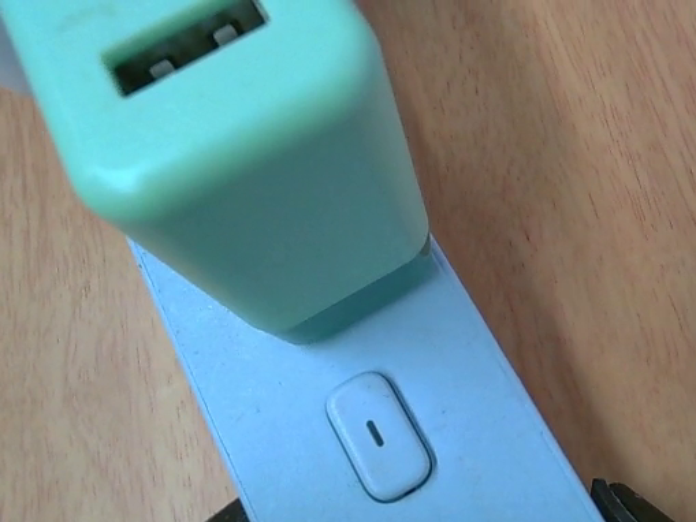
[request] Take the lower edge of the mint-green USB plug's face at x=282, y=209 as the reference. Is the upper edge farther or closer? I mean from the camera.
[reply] closer
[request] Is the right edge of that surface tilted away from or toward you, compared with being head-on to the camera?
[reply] away from me
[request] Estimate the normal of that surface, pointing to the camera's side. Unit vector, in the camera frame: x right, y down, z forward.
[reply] [0.40, 0.79, -0.47]
